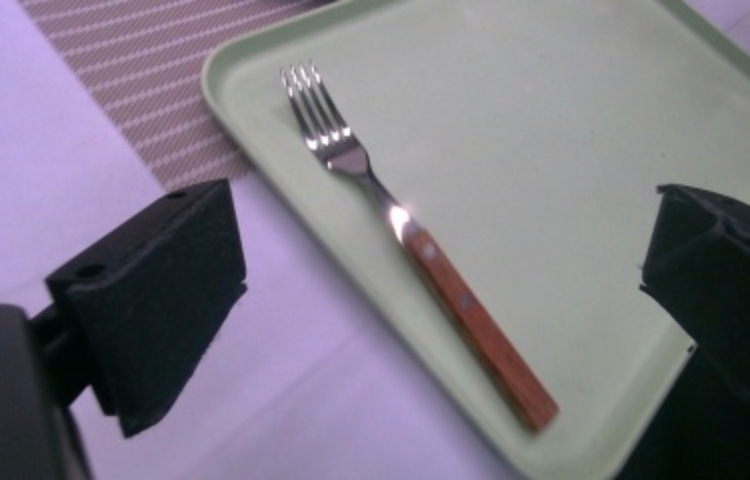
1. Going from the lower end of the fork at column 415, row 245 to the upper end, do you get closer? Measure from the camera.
no
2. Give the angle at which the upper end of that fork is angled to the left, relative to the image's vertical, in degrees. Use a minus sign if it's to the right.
37
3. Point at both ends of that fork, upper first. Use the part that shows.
column 282, row 69 and column 550, row 422
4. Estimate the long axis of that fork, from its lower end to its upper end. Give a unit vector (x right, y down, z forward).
(-0.56, -0.77, 0.29)
